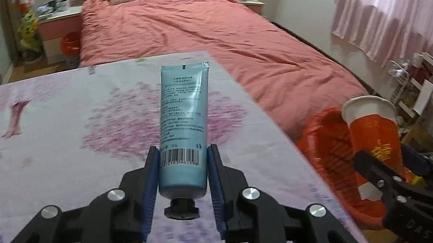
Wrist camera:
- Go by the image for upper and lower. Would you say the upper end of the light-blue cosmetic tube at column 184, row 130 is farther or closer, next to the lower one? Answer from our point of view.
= Farther
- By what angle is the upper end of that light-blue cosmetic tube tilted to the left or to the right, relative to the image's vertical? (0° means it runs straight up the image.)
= To the right by 1 degree
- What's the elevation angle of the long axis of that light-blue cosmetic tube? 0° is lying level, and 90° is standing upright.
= 24 degrees
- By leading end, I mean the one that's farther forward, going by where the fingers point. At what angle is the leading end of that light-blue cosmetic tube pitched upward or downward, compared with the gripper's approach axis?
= Upward by 47 degrees
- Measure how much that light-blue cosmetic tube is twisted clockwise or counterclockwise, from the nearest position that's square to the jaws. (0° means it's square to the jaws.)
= Clockwise by 1 degree
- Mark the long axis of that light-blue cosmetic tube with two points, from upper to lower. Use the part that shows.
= column 185, row 60 and column 182, row 200
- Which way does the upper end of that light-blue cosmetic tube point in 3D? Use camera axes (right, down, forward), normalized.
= [-0.04, -0.93, 0.38]
